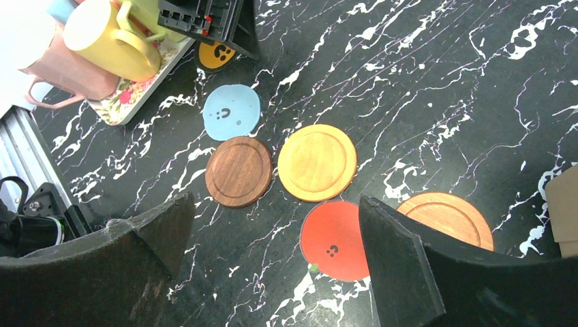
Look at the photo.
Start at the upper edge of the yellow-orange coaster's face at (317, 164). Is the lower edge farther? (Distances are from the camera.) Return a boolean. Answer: false
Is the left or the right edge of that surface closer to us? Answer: the right edge
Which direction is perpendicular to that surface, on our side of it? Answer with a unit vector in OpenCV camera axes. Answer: x=-0.32, y=-0.29, z=-0.90
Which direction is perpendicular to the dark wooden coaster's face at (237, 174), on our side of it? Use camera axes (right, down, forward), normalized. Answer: x=-0.32, y=-0.29, z=-0.90
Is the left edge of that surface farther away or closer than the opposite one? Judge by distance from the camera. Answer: farther away
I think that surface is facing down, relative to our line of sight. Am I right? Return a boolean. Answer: false
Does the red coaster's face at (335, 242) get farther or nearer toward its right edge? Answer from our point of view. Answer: nearer
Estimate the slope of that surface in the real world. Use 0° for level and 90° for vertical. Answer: 1 degree
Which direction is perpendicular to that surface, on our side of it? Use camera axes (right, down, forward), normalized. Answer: x=-0.32, y=-0.27, z=-0.91
